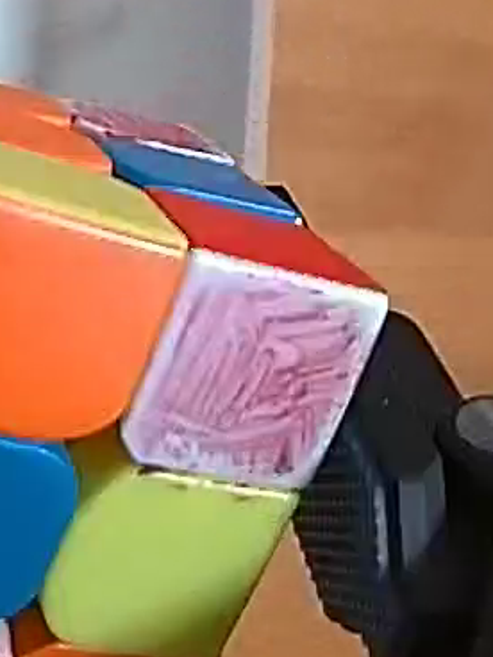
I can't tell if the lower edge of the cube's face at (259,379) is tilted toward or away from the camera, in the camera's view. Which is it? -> away
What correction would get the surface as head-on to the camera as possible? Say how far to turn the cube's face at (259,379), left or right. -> turn it left by 23 degrees
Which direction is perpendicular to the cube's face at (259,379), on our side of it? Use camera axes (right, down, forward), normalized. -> (0.36, 0.32, -0.88)
